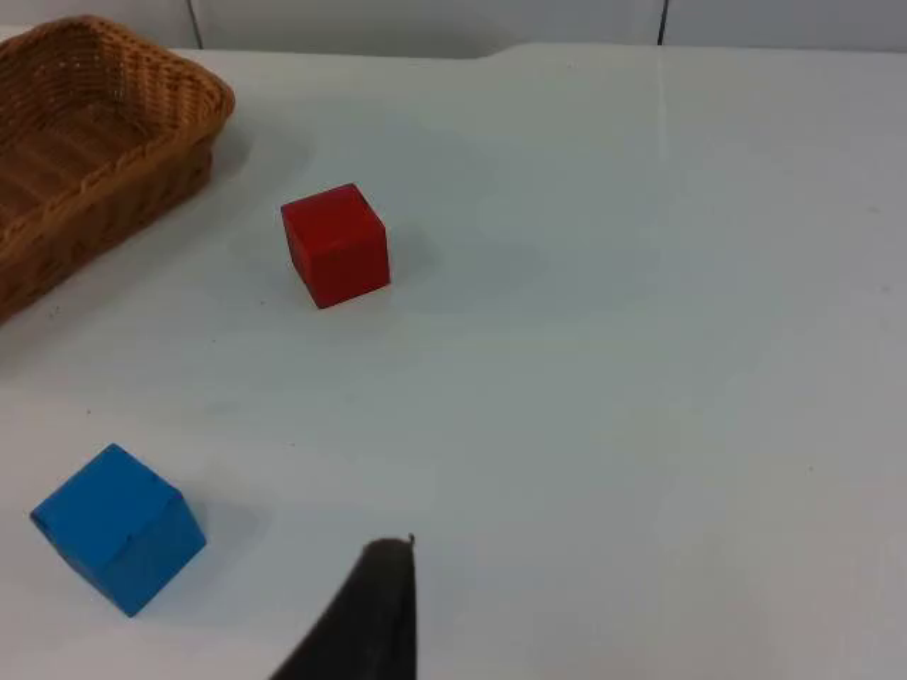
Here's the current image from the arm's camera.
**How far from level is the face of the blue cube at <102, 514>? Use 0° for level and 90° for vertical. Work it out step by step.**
Normal (right, down, forward): (-0.02, -0.68, -0.73)
Up: (-0.02, -0.67, -0.75)
Result: 1°

